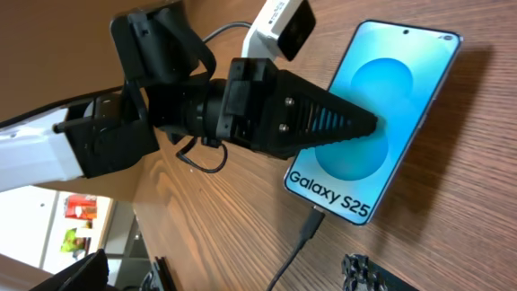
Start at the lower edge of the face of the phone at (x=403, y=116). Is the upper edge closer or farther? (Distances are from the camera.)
farther
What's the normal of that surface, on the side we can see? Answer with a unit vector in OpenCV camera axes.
x=-0.51, y=-0.16, z=-0.84
